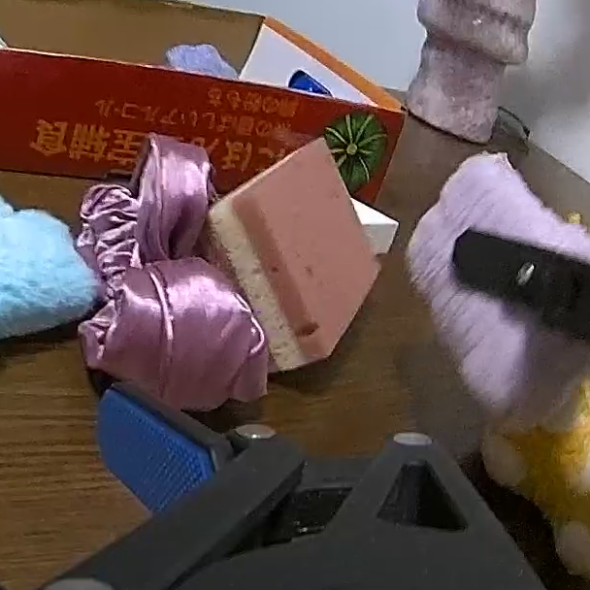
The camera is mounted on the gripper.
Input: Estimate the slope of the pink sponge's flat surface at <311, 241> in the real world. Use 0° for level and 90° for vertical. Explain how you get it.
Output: Normal (right, down, forward): (0.78, -0.31, -0.53)
Up: (0.34, -0.82, -0.46)
Result: 39°.
